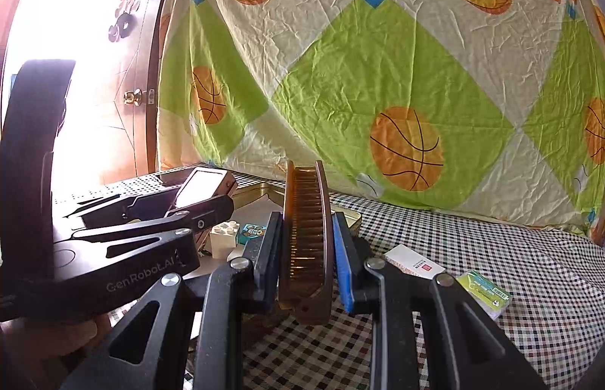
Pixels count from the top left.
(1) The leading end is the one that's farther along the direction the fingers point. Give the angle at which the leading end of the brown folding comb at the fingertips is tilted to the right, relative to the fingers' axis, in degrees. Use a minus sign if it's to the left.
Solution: 0
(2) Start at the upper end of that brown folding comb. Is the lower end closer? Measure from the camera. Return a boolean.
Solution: True
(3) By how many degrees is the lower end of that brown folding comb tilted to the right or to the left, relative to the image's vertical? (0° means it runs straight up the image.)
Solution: 0°
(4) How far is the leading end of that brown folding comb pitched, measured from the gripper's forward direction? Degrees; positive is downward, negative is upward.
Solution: -30
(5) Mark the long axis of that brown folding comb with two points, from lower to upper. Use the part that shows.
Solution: column 306, row 324 and column 306, row 161
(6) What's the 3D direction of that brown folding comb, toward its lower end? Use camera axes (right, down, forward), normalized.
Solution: x=-0.01, y=0.81, z=-0.59
